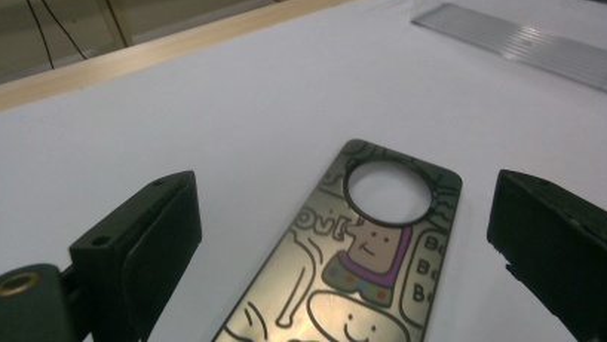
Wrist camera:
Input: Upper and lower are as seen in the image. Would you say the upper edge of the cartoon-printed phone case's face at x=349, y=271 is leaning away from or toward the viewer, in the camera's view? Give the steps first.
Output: Normal (right, down, forward): x=0.00, y=-0.68, z=-0.73
Result: away
